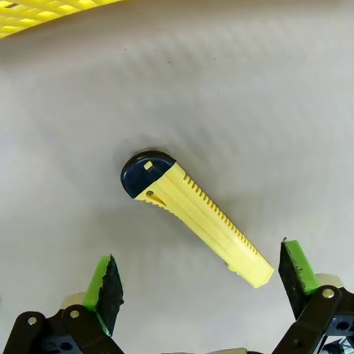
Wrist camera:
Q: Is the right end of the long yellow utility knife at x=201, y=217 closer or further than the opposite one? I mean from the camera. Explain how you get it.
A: Ends: right x=268, y=280; left x=134, y=154
Axis, left to right (right, down, forward): (0.68, 0.67, 0.31)
Result: further
